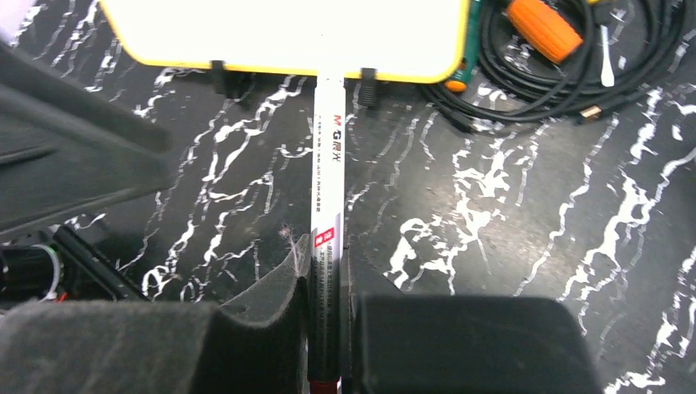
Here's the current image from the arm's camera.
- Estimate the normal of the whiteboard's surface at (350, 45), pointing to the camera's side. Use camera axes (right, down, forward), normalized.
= (-0.34, 0.64, -0.69)
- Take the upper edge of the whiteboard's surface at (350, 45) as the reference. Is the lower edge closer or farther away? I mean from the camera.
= farther away
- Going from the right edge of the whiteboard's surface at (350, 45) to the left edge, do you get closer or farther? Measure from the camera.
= farther
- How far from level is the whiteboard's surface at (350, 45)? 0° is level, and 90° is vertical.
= 49°
